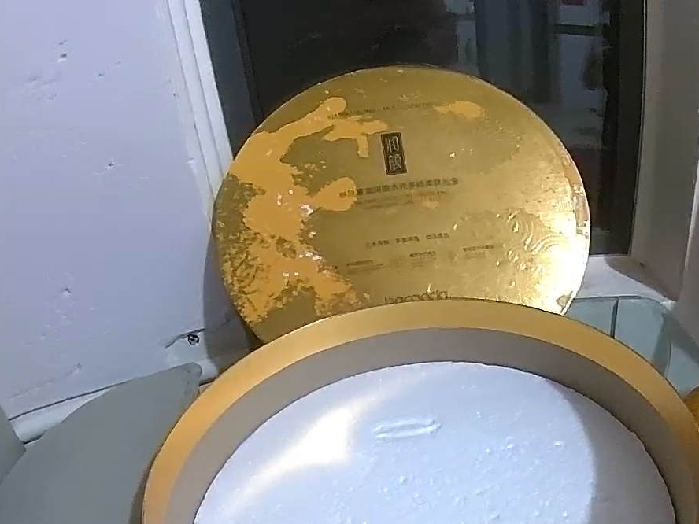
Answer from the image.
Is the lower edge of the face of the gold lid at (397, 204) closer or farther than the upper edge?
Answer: closer
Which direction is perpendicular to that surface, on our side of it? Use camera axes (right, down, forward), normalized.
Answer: x=-0.09, y=-0.28, z=-0.96
